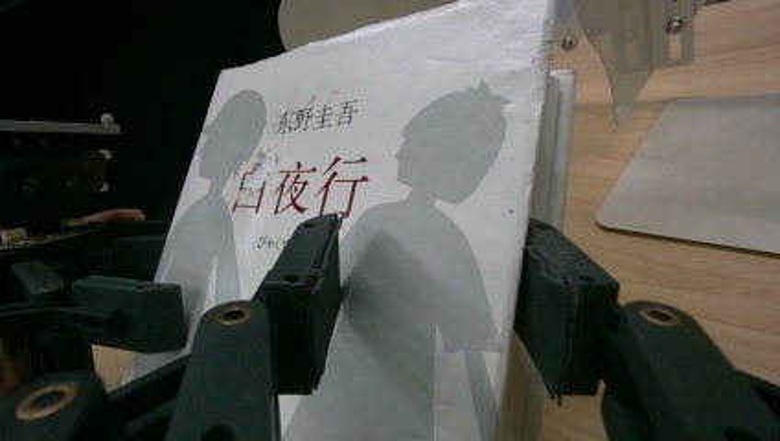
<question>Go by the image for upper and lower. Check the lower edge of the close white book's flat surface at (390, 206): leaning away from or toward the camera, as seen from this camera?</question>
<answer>toward the camera</answer>
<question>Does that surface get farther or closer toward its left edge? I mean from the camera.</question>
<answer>farther</answer>
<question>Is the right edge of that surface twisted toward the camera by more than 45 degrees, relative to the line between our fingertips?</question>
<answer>no</answer>
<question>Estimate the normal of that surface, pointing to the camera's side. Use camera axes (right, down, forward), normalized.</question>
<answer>x=-0.54, y=-0.23, z=-0.81</answer>
